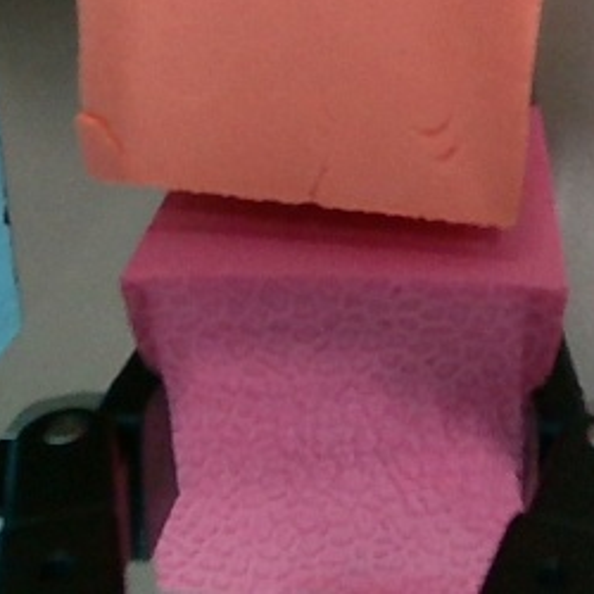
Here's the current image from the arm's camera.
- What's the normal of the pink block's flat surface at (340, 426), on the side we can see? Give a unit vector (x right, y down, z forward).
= (-0.13, 0.62, -0.77)
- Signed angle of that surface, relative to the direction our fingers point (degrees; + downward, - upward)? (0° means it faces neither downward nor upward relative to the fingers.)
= 18
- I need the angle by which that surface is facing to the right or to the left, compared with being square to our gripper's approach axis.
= to the left by 2°
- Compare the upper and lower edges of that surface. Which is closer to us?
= the upper edge
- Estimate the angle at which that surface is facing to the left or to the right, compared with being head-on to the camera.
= to the left by 7°
